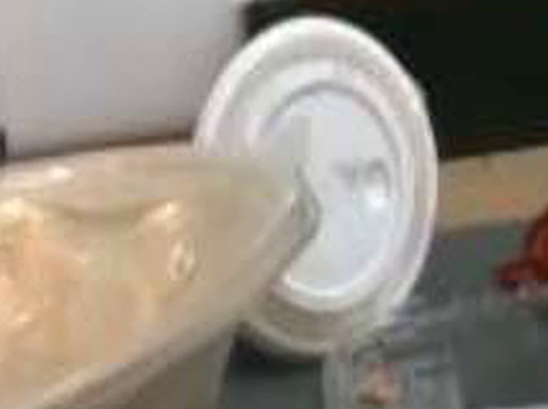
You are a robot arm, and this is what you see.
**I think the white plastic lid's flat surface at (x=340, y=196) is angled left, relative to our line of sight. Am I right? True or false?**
False

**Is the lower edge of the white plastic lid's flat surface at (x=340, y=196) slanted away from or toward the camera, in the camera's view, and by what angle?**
Toward the camera by 9 deg

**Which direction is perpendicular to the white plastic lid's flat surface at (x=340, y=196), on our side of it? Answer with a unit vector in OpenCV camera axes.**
(0.23, -0.15, -0.96)

